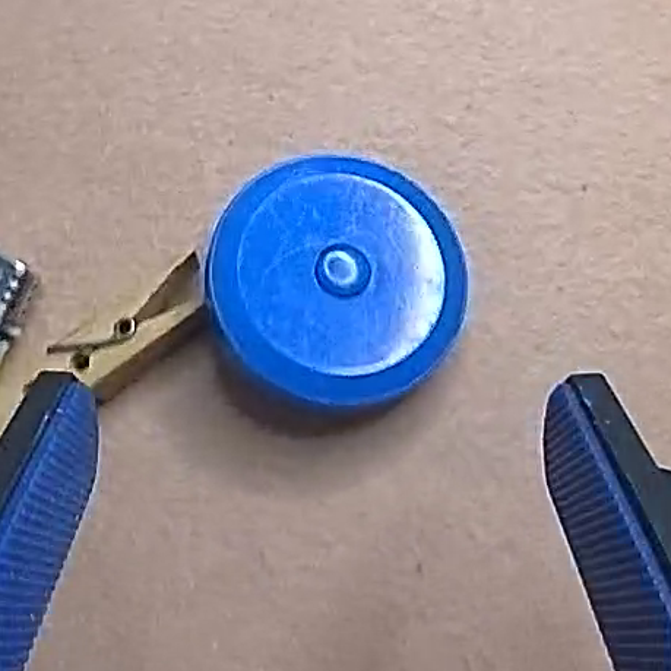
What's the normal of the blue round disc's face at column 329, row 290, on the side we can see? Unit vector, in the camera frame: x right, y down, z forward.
[0.15, -0.23, -0.96]
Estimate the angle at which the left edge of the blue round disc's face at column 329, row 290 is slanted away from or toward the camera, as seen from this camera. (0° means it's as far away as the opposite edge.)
9° toward.
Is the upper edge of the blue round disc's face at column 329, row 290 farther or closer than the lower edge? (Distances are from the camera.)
Farther.
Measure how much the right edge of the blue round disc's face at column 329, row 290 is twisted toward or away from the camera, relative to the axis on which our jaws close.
7° away.
